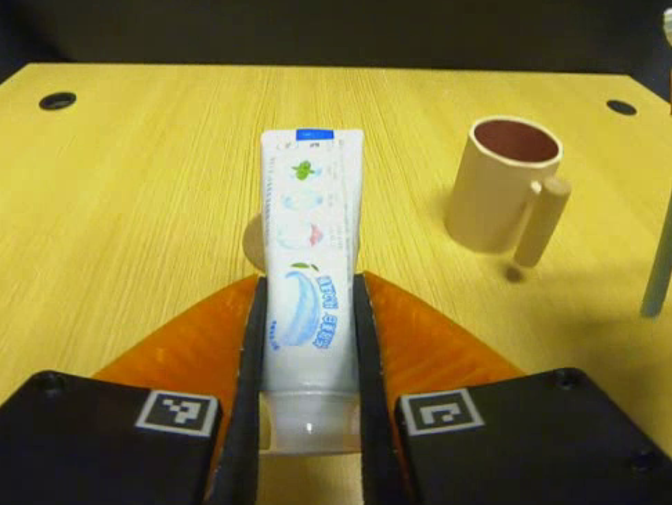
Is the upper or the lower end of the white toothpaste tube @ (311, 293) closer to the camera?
Lower

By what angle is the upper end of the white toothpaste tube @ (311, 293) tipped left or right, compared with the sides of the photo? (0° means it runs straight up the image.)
Right by 1 deg

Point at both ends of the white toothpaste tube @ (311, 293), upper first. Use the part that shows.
(314, 129) and (309, 453)

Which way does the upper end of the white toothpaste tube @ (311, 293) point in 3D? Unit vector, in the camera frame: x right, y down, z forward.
[-0.01, -0.96, 0.29]

